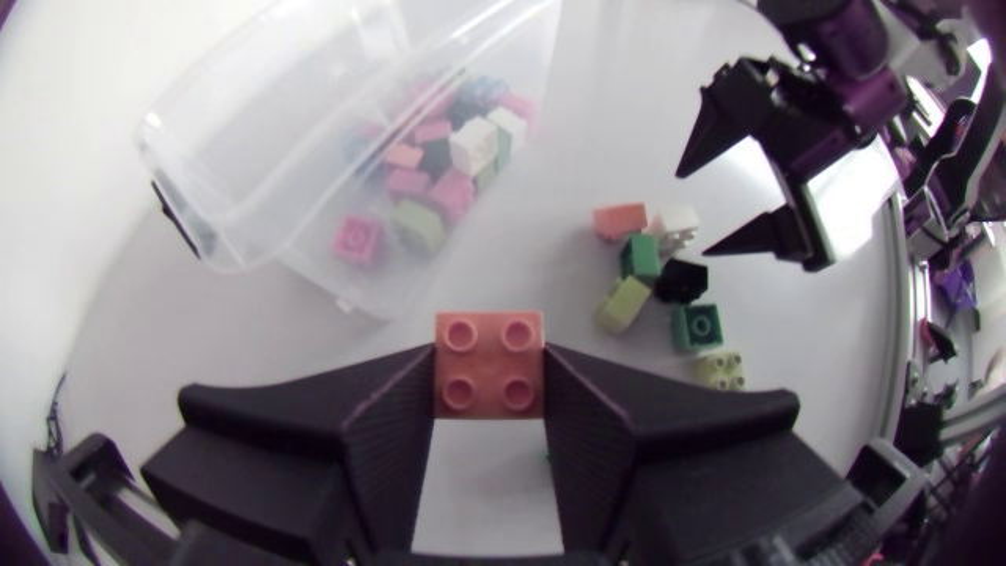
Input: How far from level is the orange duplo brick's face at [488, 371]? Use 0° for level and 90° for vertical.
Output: 10°
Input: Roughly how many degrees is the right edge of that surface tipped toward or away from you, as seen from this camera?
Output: 2° toward
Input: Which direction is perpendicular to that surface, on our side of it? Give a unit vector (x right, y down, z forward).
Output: [0.00, -0.22, -0.98]
